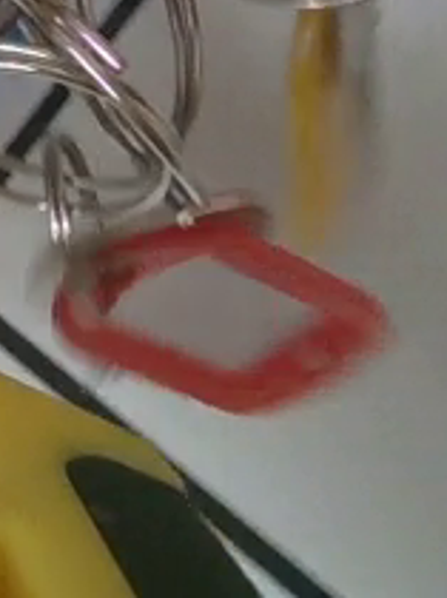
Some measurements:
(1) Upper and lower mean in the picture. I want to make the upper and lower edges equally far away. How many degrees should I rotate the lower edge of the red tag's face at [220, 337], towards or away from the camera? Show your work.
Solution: Normal (right, down, forward): (-0.05, -0.11, -0.99)
Result: Turn it 5° away from the camera.
